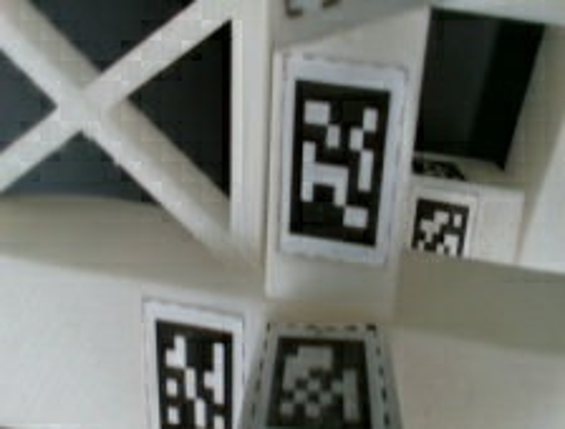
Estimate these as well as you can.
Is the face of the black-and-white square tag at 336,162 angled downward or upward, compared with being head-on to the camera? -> Down.
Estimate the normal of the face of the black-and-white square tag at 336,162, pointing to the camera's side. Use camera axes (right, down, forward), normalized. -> [-0.10, 0.32, -0.94]
